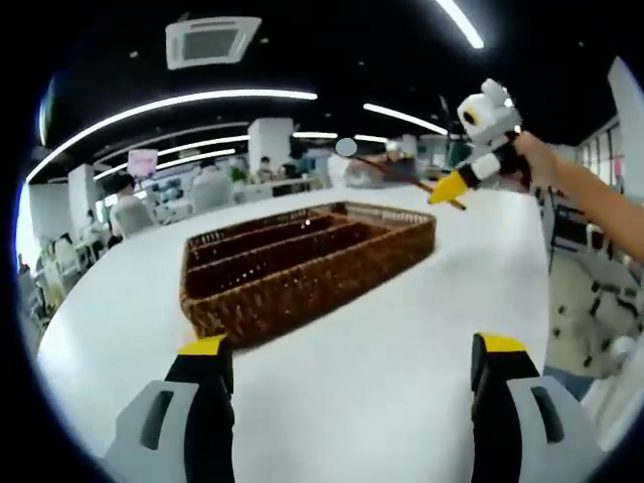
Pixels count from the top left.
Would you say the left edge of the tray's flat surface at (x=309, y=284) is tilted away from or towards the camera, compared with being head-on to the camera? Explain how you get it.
Normal (right, down, forward): x=0.54, y=0.15, z=-0.83
Result: towards

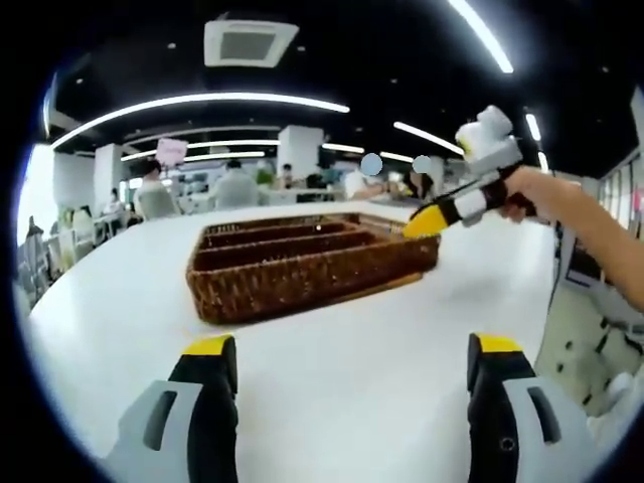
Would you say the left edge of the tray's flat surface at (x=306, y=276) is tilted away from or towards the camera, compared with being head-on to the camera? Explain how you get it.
Normal (right, down, forward): x=0.44, y=0.16, z=-0.88
Result: towards

